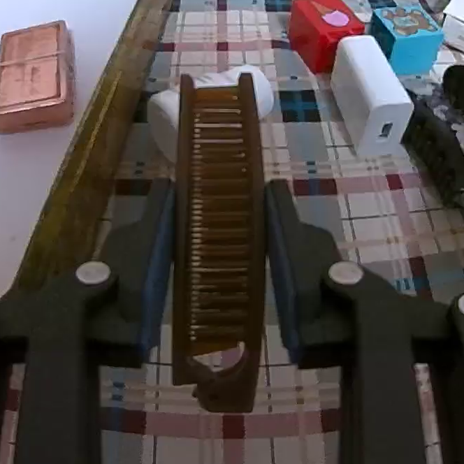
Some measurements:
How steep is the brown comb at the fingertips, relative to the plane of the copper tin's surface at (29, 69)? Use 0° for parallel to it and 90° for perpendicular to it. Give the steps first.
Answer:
Ends: lower (213, 413); upper (222, 74)
Axis, upper to lower (right, down, forward): (-0.01, 0.96, -0.28)
Other normal: (0.04, -0.45, -0.89)
Result: 10 deg.
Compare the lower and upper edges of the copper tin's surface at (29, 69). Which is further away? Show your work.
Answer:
Normal (right, down, forward): (0.04, -0.45, -0.89)
Result: The upper edge.
